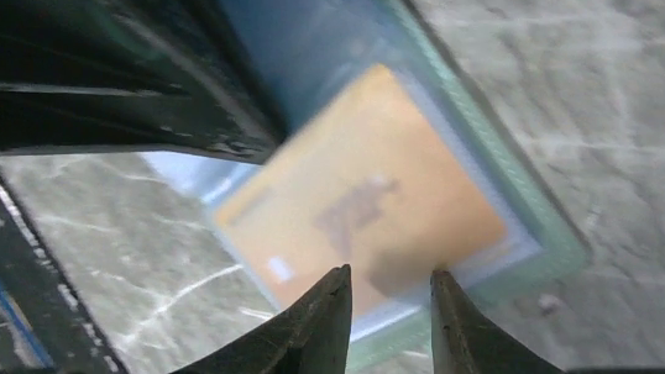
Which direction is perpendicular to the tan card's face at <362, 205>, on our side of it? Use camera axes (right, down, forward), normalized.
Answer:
x=-0.48, y=0.37, z=-0.80
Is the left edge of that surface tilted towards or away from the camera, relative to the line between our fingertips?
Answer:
Away from the camera
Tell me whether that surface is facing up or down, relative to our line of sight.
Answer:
Down
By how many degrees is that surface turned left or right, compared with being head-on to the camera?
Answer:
Left by 28°
